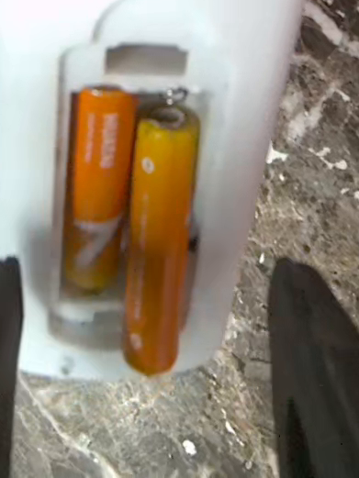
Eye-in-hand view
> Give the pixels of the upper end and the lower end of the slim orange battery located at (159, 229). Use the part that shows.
(168, 104) and (148, 374)
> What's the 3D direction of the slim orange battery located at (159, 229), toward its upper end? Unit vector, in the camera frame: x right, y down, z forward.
(0.09, -0.76, -0.65)
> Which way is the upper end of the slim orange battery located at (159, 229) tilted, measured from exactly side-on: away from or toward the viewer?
toward
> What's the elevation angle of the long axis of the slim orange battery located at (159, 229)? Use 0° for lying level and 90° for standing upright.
17 degrees
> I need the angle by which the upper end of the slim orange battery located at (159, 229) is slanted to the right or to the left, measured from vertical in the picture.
right by 4 degrees
